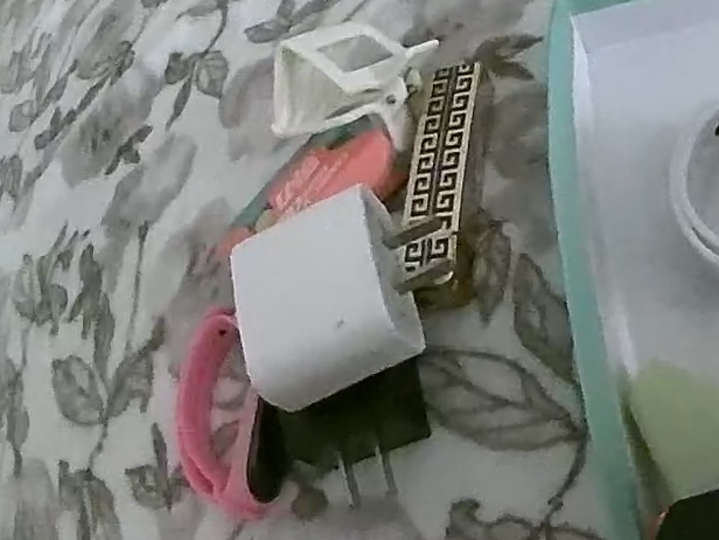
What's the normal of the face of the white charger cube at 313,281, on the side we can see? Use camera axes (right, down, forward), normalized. (-0.41, -0.36, -0.84)
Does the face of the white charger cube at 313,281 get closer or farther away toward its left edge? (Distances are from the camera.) Farther away.
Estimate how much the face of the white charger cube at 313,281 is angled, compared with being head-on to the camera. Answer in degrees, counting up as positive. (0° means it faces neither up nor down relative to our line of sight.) 23
